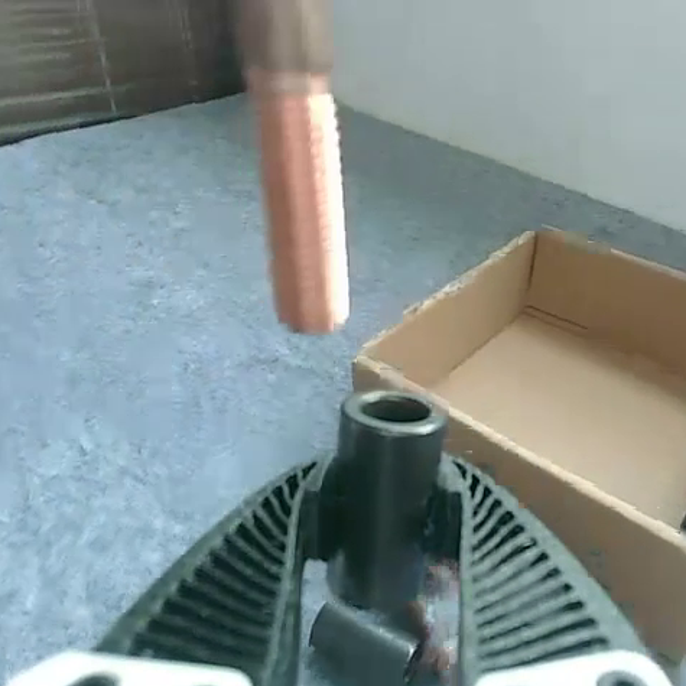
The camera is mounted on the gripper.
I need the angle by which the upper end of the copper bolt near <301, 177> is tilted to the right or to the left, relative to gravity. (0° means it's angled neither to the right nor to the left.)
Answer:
0°
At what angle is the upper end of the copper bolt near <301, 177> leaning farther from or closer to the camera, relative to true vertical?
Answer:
9° farther
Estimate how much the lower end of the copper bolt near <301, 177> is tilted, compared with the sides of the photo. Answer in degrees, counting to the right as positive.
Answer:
5
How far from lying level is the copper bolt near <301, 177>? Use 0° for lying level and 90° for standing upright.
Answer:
81°
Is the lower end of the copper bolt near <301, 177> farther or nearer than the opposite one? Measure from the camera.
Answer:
farther
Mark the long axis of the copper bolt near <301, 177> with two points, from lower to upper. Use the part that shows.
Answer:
<313, 332> and <286, 0>
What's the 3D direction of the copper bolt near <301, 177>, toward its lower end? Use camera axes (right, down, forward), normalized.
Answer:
x=0.05, y=0.89, z=0.45
